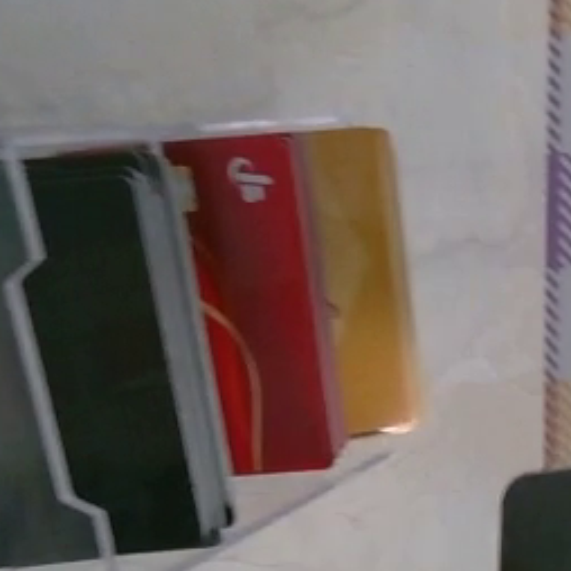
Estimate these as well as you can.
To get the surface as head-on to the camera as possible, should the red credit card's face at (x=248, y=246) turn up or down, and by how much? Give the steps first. Normal (right, down, forward): [0.06, 0.00, -1.00]
Result: Turn it down by 2 degrees.
